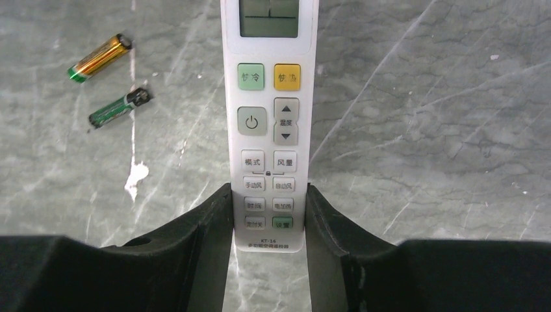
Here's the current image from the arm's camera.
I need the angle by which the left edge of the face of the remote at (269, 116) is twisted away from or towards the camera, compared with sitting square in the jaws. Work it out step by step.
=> Normal (right, down, forward): (-0.03, 0.40, -0.91)
Line between the fingertips: (1.00, 0.00, -0.02)
Result: 0°
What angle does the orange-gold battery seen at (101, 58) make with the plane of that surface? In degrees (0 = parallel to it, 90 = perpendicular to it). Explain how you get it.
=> Ends: left (71, 79); right (129, 38)
Axis, right to left (right, down, forward): (-0.87, 0.43, 0.25)
Other normal: (-0.03, 0.40, -0.91)
Result: 2°
